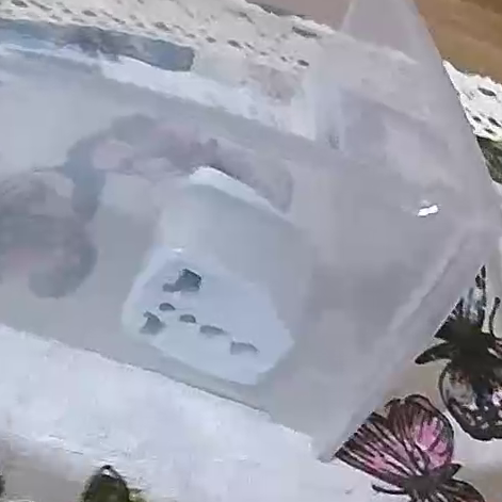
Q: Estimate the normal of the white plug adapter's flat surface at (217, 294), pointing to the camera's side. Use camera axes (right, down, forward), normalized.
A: x=-0.15, y=0.68, z=-0.72
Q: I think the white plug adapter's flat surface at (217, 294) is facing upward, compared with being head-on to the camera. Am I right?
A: no
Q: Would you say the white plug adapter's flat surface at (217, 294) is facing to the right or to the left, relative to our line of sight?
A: left
